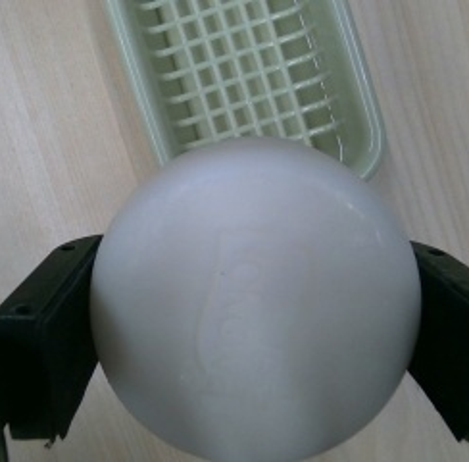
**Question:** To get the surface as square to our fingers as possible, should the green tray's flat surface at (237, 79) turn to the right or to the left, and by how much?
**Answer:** Turn it 2° right.

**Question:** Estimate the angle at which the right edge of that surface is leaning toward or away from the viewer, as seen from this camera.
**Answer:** 3° away.

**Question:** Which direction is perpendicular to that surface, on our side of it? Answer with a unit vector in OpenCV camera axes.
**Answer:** [0.04, 0.08, -1.00]

